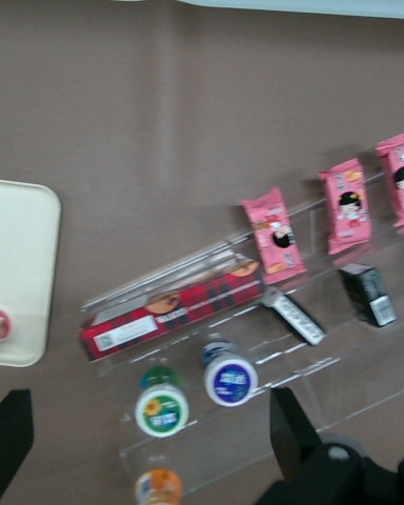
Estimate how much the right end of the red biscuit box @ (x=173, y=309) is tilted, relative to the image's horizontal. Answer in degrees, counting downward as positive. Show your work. Ends: right (x=263, y=276); left (x=81, y=343)
Result: -20
